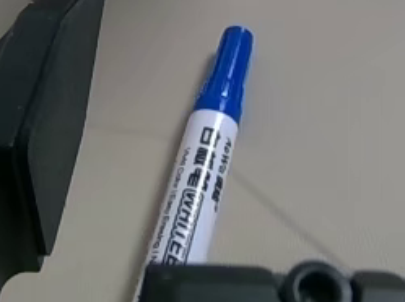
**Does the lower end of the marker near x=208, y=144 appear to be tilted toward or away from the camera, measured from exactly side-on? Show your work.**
Ends: lower x=172, y=271; upper x=240, y=27
Axis, upper to lower (right, down, forward): [-0.24, 0.83, -0.50]
Result: toward the camera

